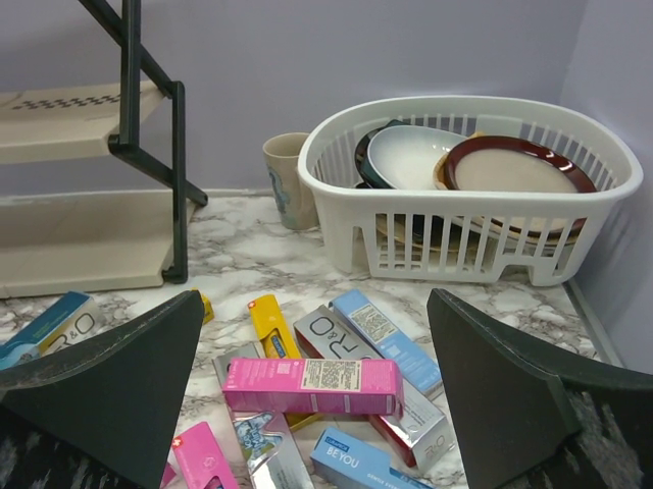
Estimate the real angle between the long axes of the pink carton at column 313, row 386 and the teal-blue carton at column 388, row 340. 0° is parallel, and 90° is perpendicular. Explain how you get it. Ends: left column 223, row 385; right column 402, row 386
Axis, right to left (right, down, forward): x=-0.99, y=0.03, z=0.11
Other ends: right column 443, row 389; left column 337, row 294
Other axis, left to right: x=0.59, y=0.46, z=-0.66
Result: 50 degrees
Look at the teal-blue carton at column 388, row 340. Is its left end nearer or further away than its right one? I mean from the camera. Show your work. Ends: left column 337, row 294; right column 443, row 389
Axis, right to left (right, down, forward): x=-0.59, y=-0.46, z=0.66
Result: further away
